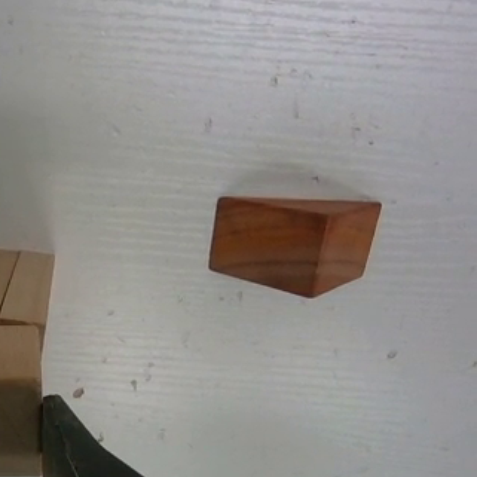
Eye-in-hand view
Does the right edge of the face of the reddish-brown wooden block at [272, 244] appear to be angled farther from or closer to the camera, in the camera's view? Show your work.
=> Normal (right, down, forward): [-0.50, 0.13, -0.85]
Result: Closer
